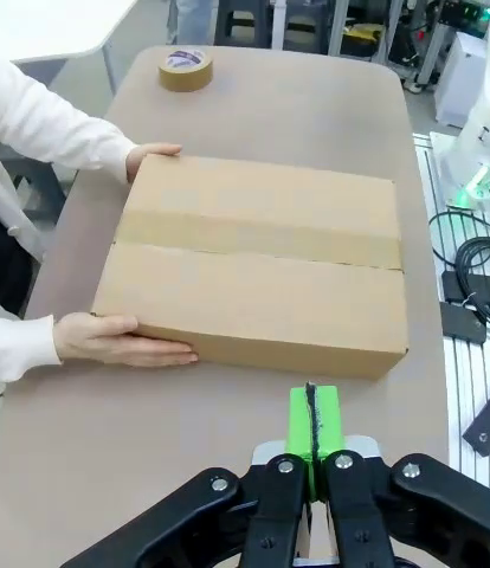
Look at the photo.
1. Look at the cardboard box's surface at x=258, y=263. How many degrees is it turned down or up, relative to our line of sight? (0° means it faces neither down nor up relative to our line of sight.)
31 deg up
